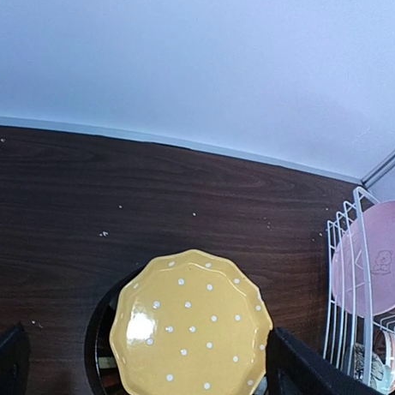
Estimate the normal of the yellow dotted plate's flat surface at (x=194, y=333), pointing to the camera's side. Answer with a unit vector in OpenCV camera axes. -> (0.44, -0.49, -0.75)
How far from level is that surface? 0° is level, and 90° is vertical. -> 4°
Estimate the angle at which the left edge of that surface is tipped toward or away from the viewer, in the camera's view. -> toward the viewer by 26°
